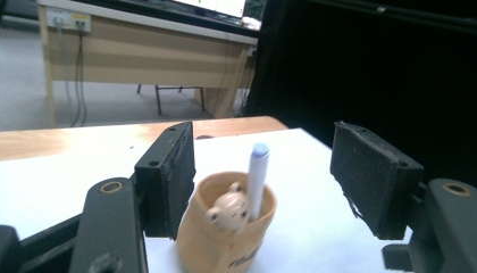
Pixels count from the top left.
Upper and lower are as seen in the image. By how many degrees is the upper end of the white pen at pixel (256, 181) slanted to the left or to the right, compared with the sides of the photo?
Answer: 6° to the right.
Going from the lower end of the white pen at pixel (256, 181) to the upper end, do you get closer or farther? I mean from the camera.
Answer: Closer.
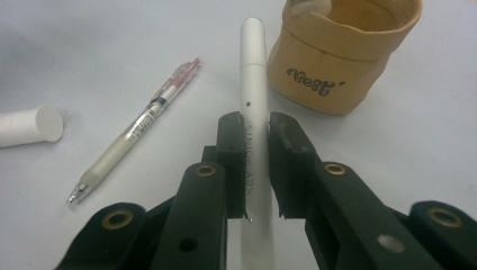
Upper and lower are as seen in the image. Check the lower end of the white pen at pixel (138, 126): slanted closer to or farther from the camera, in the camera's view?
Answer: Closer to the camera.
